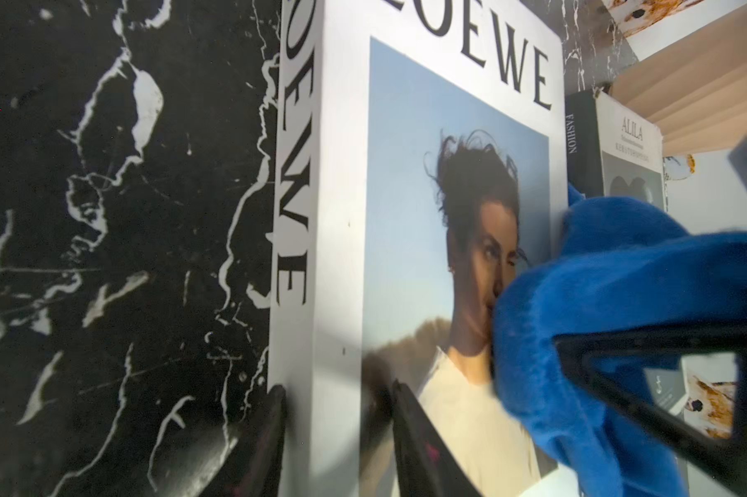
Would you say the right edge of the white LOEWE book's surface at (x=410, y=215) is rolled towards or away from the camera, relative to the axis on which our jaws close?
Away from the camera
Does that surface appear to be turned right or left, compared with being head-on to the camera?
Right
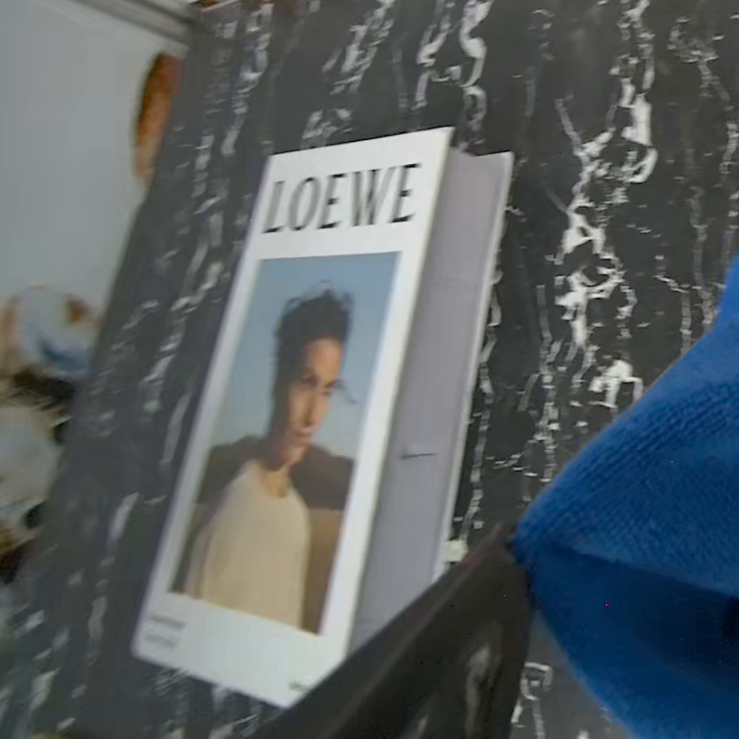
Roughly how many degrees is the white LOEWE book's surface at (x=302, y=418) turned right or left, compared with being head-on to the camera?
Left by 60°
